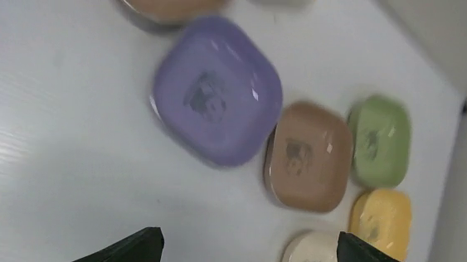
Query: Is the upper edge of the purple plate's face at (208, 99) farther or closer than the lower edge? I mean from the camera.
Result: Farther.
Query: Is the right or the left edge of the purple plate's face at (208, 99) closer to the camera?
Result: The left edge.
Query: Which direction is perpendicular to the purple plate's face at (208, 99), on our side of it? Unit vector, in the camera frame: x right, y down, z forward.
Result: x=0.51, y=-0.10, z=-0.86
